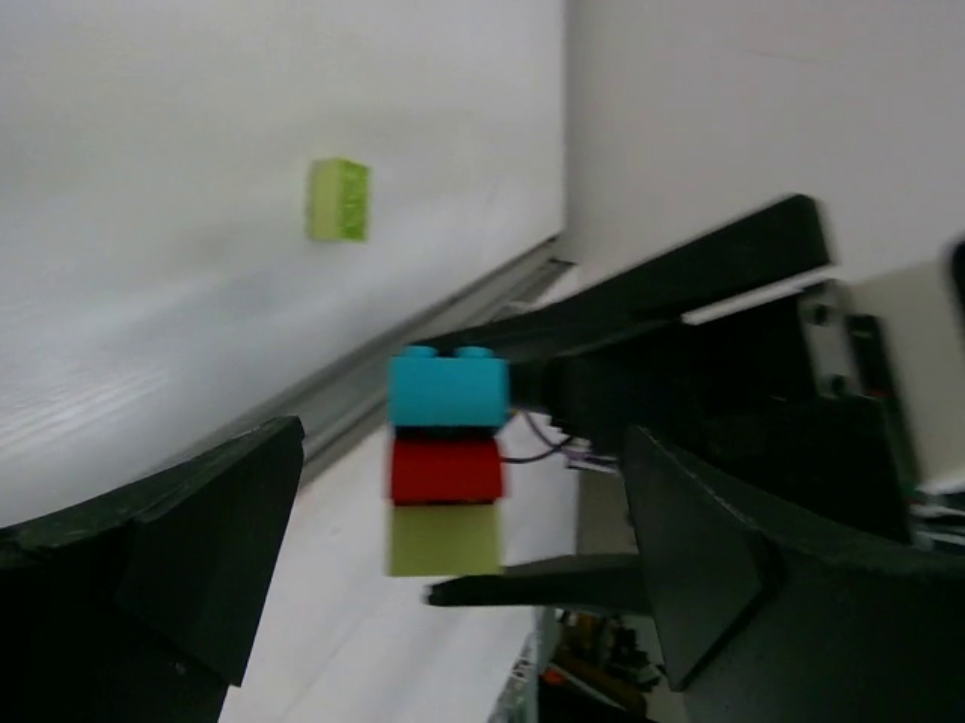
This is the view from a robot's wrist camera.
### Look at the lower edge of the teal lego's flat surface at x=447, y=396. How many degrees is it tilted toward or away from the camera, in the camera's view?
toward by 6 deg

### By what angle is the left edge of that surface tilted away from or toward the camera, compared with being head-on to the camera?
away by 3 deg

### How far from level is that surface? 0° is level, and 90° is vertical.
67 deg

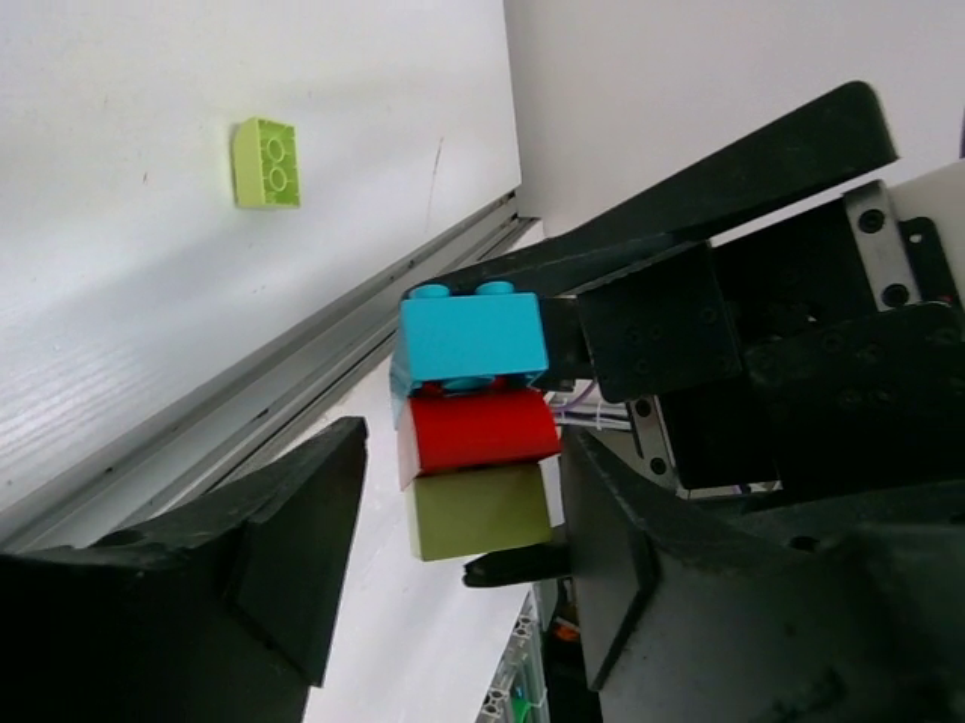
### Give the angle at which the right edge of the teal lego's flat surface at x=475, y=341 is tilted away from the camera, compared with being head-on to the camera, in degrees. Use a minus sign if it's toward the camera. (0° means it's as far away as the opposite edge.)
5

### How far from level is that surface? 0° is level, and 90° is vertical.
63 deg

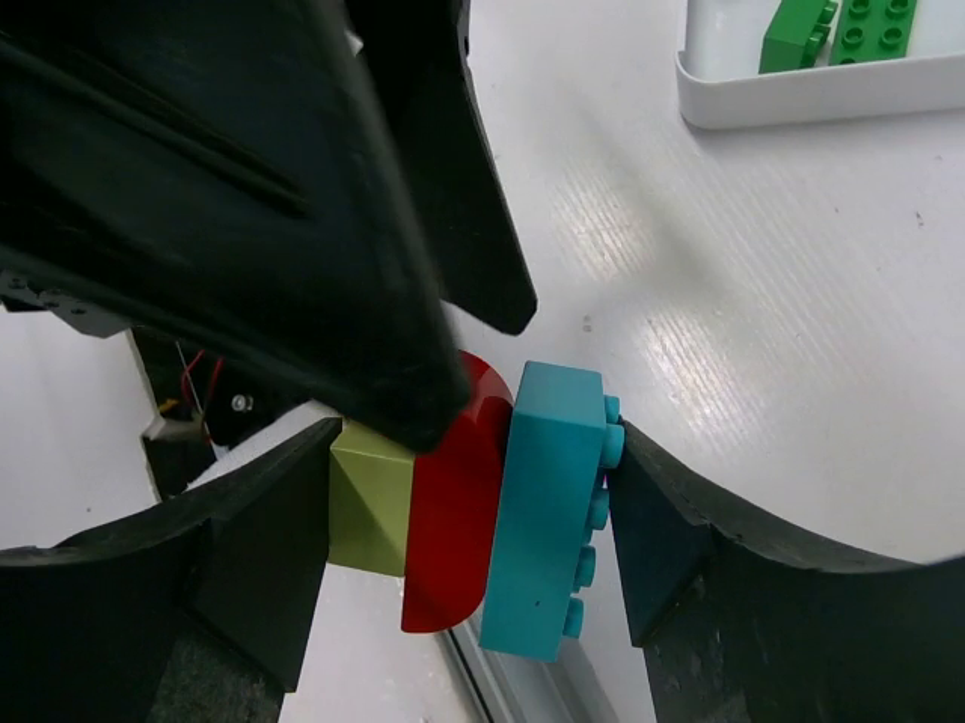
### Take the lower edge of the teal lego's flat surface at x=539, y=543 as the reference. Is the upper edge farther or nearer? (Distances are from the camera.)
nearer

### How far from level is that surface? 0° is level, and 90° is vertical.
24 deg

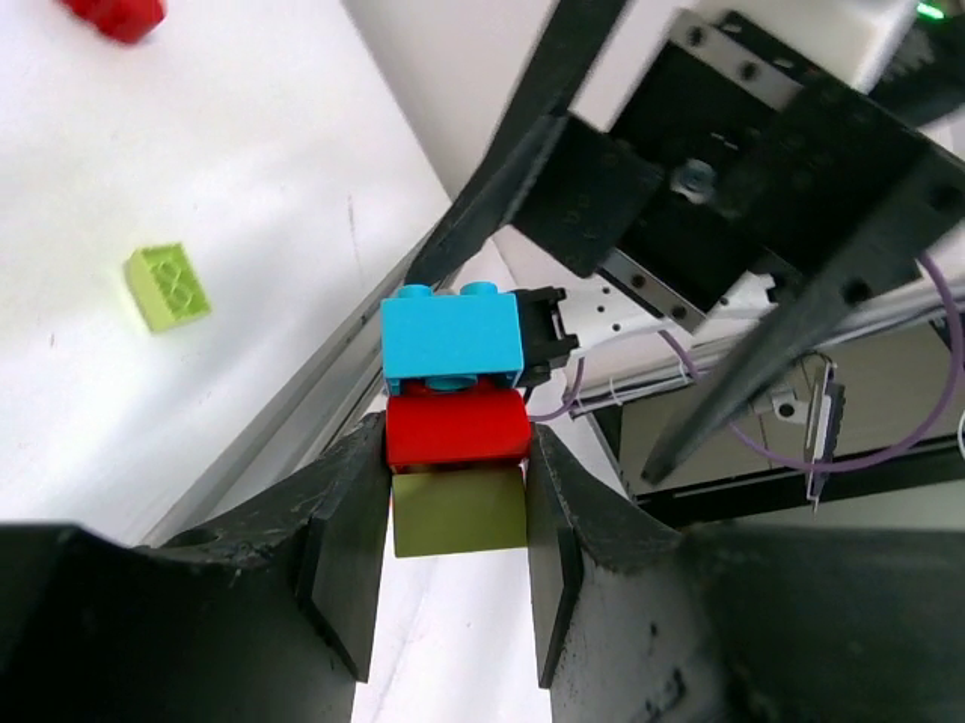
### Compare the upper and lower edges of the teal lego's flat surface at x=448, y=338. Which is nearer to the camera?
lower

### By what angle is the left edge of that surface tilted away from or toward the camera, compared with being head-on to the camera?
0 deg

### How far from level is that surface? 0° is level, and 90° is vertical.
57 deg

